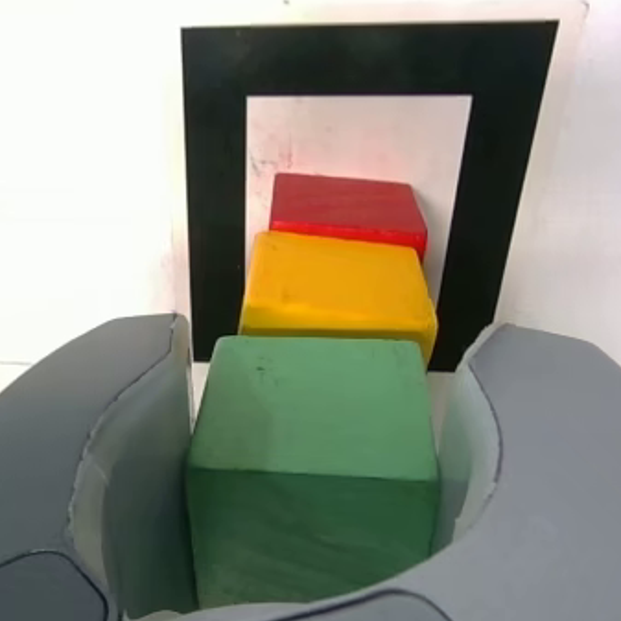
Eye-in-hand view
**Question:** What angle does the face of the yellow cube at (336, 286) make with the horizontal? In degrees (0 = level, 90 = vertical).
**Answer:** 86 deg.

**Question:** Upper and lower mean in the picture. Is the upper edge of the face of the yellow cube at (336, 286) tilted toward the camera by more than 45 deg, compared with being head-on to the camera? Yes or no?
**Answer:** No.

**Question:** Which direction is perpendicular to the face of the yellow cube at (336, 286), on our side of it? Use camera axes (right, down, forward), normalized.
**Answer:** (0.13, -0.85, -0.52)

